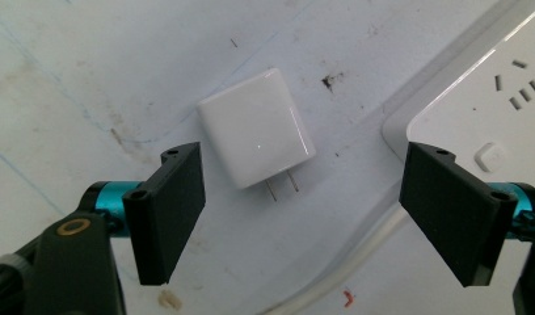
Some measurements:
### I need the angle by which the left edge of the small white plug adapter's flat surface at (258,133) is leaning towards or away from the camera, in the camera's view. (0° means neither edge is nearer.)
2° away from the camera

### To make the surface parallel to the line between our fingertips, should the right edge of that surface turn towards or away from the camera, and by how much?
Turn it 2° towards the camera

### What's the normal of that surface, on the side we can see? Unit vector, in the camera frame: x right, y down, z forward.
[0.00, 0.11, -0.99]

